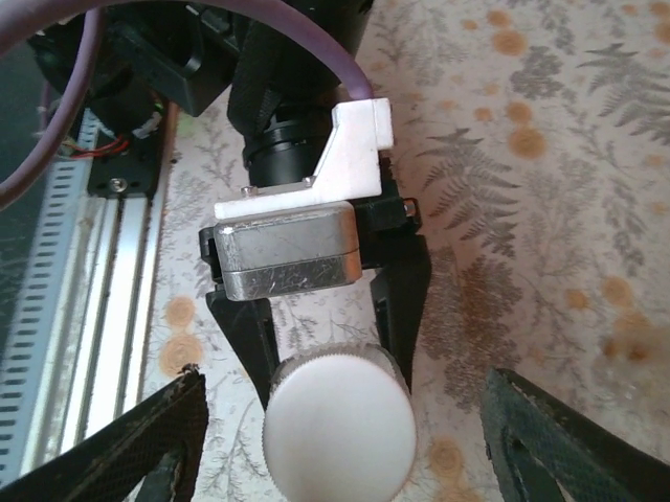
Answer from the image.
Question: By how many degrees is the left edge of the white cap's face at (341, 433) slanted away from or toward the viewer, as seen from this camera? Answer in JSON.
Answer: {"direction": "toward", "degrees": 2}

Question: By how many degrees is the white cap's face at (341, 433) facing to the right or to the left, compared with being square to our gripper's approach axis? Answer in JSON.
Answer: {"direction": "right", "degrees": 2}

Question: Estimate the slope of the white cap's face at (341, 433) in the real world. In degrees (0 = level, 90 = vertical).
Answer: 12 degrees

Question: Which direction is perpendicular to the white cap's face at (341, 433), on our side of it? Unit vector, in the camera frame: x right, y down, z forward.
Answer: x=0.01, y=-0.18, z=-0.98

